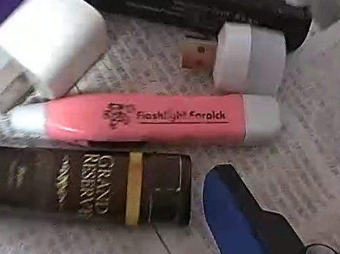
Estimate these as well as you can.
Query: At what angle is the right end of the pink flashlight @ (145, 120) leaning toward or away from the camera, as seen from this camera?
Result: 4° away
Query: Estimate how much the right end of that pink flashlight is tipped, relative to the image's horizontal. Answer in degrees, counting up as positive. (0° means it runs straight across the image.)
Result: 0
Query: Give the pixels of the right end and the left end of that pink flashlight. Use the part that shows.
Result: (281, 117) and (9, 118)
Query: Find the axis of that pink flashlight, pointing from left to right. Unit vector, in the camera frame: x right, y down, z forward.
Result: [0.99, 0.00, 0.12]
